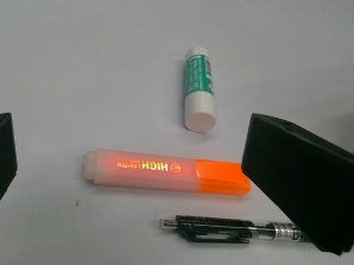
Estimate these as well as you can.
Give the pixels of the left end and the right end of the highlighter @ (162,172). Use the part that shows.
(84,164) and (250,181)
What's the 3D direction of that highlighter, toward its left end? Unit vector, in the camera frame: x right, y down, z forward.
x=-0.93, y=-0.11, z=-0.35
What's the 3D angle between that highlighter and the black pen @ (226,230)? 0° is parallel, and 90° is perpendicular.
1°.
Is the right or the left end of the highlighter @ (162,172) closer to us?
Left.
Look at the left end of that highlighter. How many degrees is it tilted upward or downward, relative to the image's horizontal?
Up by 6°.
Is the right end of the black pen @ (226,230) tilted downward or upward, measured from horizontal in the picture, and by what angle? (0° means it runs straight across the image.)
Down by 3°.
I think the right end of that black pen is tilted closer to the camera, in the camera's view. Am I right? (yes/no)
No.
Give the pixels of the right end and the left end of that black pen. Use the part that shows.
(308,234) and (159,226)
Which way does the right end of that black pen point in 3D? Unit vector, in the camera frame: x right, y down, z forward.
x=0.93, y=0.09, z=0.36
